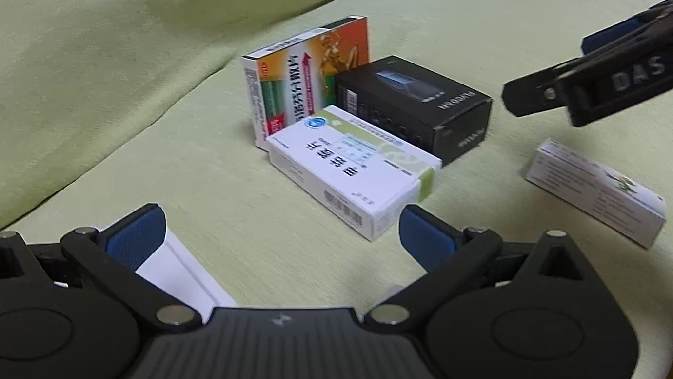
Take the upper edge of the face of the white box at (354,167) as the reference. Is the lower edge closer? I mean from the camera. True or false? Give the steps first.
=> Normal (right, down, forward): [-0.08, -0.73, -0.68]
Result: True.
